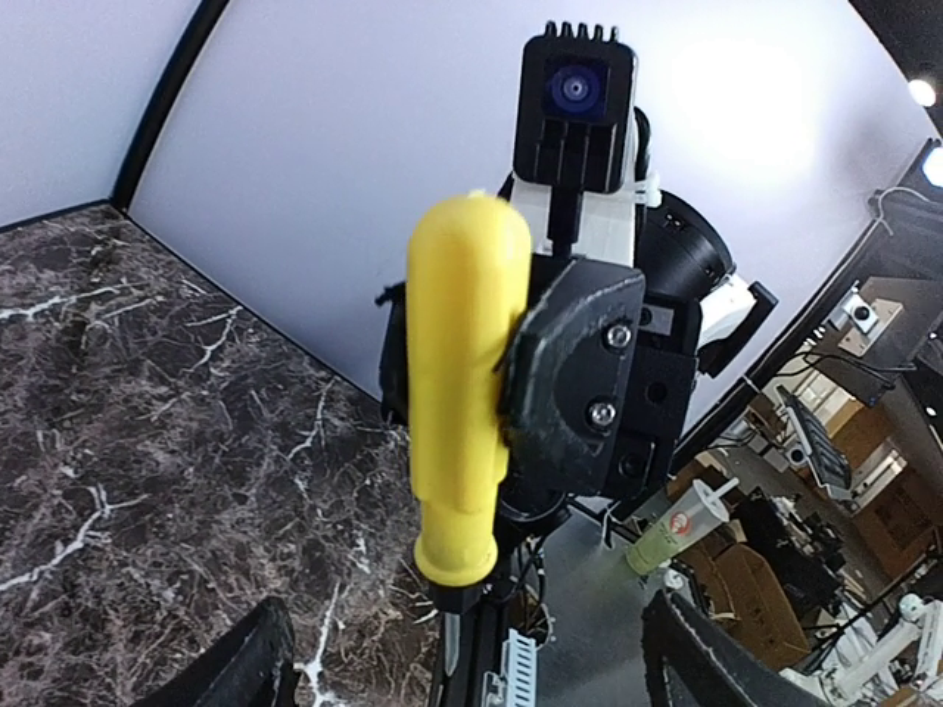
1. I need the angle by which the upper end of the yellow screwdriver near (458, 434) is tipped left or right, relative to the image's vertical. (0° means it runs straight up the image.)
1° right
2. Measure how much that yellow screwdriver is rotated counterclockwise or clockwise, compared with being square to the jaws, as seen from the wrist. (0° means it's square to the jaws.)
2° clockwise
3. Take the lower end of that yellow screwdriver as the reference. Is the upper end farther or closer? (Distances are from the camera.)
closer
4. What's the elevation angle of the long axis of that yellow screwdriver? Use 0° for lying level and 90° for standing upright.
55°
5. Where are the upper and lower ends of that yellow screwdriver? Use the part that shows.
(463, 192) and (452, 675)
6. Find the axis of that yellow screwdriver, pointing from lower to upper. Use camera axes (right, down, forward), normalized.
[0.03, -0.87, -0.50]
